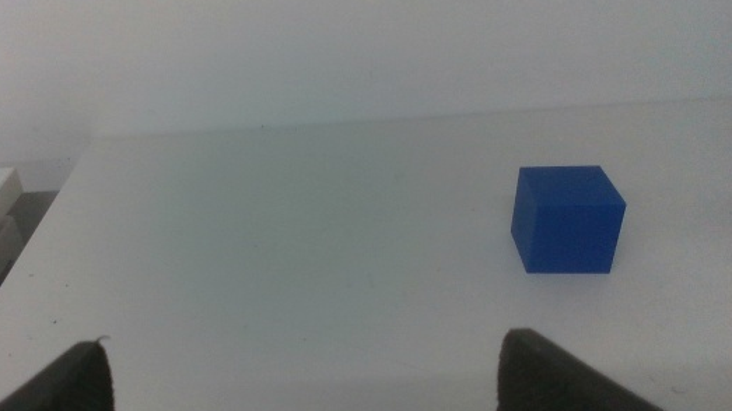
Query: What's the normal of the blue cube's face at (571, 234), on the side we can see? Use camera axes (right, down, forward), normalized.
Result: [-0.02, 0.51, -0.86]
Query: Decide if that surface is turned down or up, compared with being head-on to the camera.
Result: down
